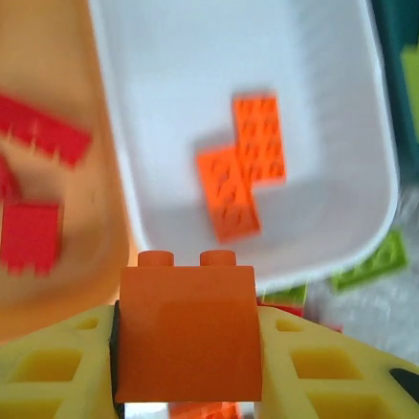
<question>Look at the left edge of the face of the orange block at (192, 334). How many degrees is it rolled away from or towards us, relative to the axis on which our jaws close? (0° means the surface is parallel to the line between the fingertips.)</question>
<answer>Towards us by 2 degrees</answer>
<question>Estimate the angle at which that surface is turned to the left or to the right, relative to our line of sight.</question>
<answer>To the right by 3 degrees</answer>
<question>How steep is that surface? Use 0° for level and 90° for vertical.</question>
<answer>25 degrees</answer>
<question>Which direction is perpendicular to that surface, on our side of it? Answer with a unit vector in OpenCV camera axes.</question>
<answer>[0.09, -0.36, -0.93]</answer>
